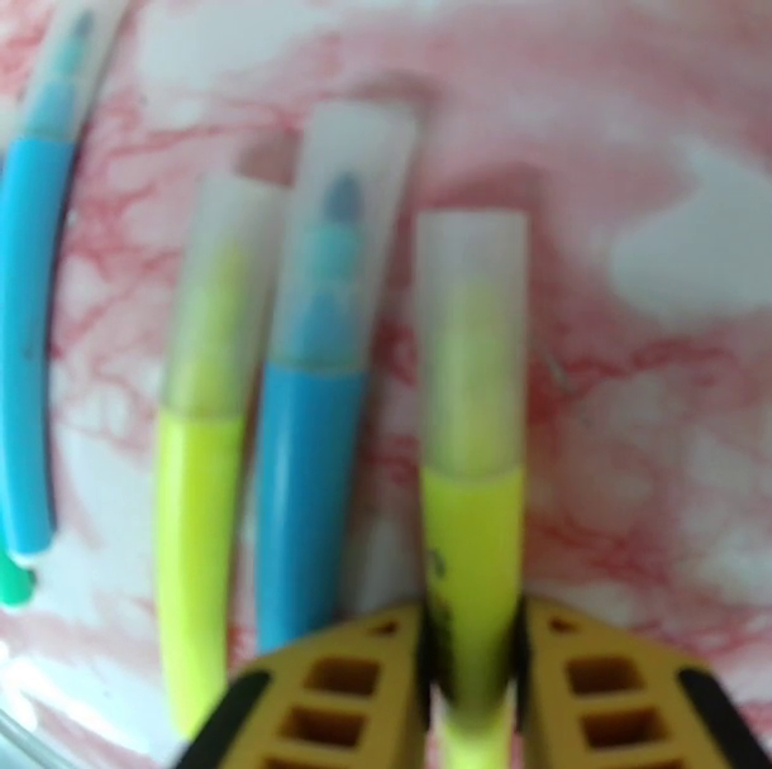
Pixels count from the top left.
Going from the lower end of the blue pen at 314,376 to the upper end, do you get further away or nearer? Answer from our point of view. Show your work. Ends: upper 367,98; lower 295,654
Axis, lower to upper (right, down, forward): [0.15, -0.98, -0.14]
Result: Nearer.
